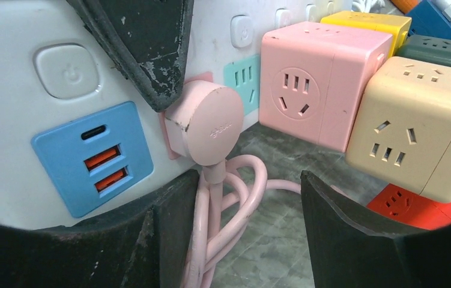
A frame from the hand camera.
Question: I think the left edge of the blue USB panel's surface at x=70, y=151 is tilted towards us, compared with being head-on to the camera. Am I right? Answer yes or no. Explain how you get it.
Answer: Normal (right, down, forward): (0.74, 0.31, -0.59)
Result: Yes.

